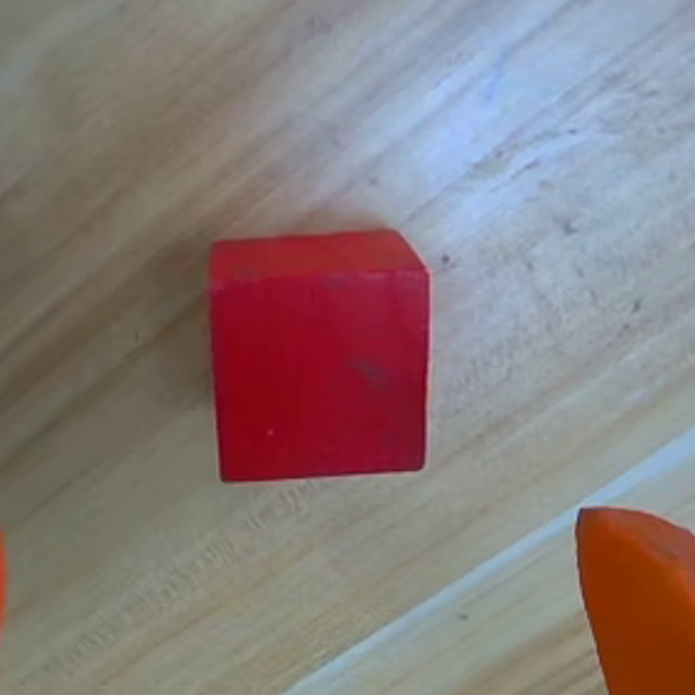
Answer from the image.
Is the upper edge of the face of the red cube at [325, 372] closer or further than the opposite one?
closer

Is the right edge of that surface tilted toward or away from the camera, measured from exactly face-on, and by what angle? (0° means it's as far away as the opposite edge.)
away by 6°

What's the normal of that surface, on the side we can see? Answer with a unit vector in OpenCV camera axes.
x=0.12, y=0.28, z=-0.95

